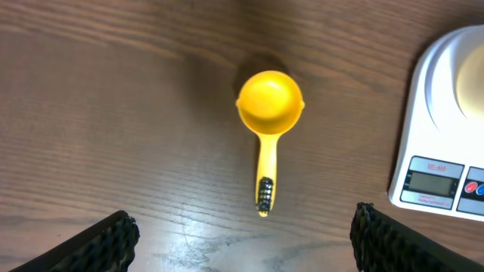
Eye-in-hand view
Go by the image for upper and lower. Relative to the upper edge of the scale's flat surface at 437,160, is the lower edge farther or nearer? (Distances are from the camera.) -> Farther
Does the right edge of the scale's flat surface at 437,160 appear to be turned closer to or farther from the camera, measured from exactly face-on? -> Farther from the camera
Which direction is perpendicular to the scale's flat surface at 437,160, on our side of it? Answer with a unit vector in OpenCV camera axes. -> [0.08, 0.11, -0.99]
